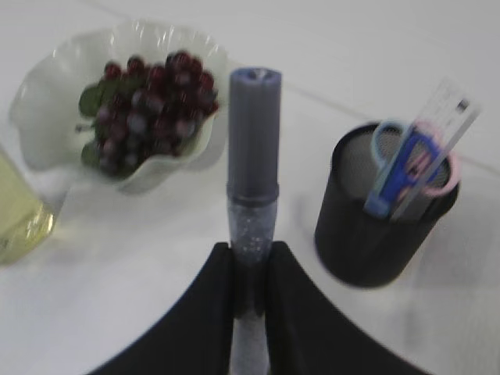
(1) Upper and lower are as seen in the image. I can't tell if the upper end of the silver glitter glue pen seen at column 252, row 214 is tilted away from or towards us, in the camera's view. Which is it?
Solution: towards
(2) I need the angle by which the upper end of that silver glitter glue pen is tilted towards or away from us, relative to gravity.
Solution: 27° away
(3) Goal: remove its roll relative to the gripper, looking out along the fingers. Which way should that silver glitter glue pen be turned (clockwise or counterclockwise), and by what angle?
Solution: turn it 1° CCW
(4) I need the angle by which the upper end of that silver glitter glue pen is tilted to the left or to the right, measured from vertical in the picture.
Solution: 1° right
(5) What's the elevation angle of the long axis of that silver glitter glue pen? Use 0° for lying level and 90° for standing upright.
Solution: 62°
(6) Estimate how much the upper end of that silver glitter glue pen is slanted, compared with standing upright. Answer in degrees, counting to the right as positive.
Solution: 7
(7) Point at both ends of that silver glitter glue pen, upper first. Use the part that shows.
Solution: column 255, row 68 and column 248, row 374
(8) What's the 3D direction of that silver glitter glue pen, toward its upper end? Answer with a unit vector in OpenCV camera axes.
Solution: [0.01, -0.88, -0.47]
